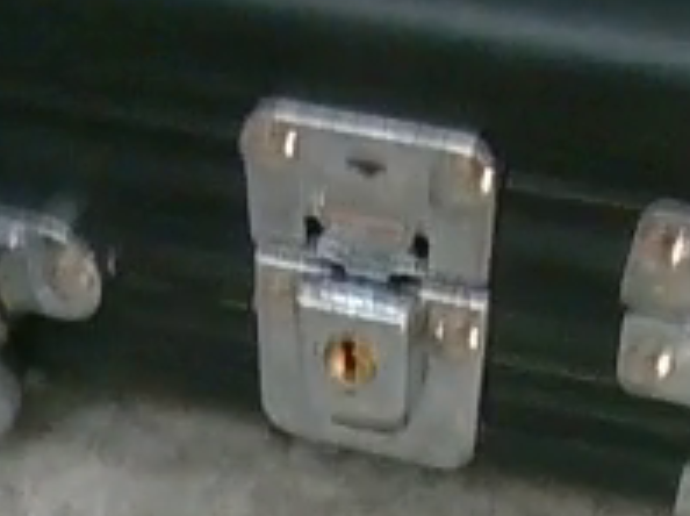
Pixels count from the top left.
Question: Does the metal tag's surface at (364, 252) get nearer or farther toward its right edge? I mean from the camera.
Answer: Nearer

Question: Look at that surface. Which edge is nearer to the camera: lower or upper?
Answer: The upper edge

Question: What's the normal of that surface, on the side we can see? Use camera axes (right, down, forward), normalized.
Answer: (-0.30, 0.48, -0.83)

